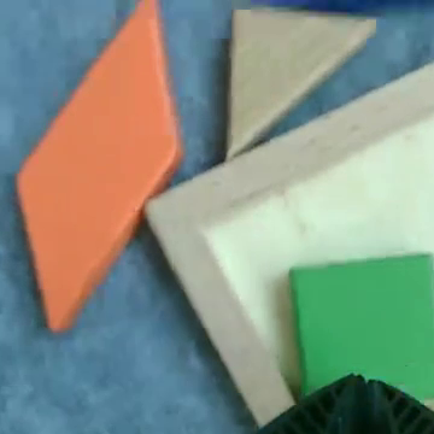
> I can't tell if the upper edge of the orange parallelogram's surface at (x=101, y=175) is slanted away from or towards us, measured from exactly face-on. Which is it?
away from us
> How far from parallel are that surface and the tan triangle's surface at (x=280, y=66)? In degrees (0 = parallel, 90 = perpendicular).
5°
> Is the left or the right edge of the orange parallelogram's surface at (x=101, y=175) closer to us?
the right edge
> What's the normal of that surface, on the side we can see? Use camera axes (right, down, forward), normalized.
[-0.21, -0.10, -0.97]
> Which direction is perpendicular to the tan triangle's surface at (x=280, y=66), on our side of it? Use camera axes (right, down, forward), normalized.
[-0.13, -0.11, -0.99]
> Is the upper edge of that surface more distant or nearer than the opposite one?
more distant
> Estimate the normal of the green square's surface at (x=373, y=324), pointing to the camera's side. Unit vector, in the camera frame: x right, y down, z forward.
[-0.17, -0.12, -0.98]
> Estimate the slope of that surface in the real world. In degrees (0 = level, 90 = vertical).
1°
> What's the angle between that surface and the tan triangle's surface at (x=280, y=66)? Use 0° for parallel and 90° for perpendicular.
2°
